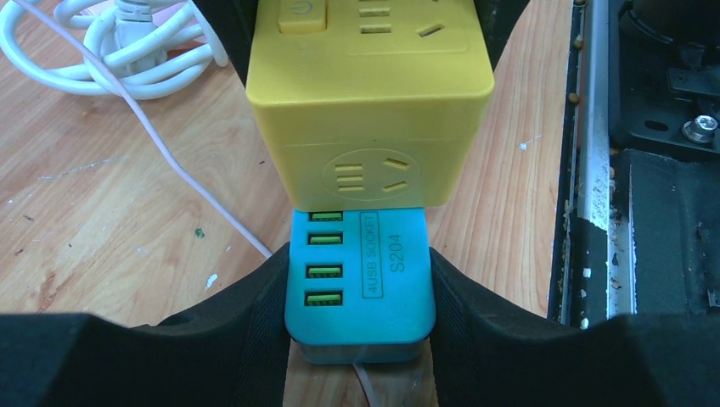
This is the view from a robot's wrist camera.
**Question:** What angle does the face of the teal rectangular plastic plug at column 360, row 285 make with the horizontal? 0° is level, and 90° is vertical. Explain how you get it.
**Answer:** Normal (right, down, forward): [-0.03, -0.51, -0.86]
Up: [-0.04, -0.52, -0.85]
Result: 1 deg

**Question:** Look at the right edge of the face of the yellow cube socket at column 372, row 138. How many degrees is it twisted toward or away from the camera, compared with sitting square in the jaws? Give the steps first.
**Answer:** Normal (right, down, forward): [0.03, 0.87, -0.49]
Line between the fingertips: [1.00, 0.02, -0.03]
Result: 3 deg away

